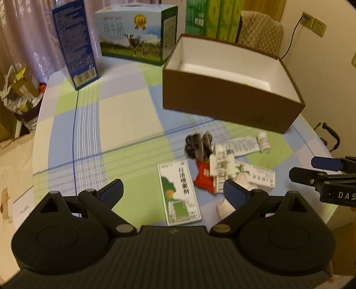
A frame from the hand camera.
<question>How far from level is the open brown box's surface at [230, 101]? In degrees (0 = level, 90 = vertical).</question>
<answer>90 degrees</answer>
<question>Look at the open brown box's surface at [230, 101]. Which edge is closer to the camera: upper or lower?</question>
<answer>the upper edge</answer>
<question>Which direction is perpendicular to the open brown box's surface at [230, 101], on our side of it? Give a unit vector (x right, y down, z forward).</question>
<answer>[-0.19, 0.83, -0.53]</answer>
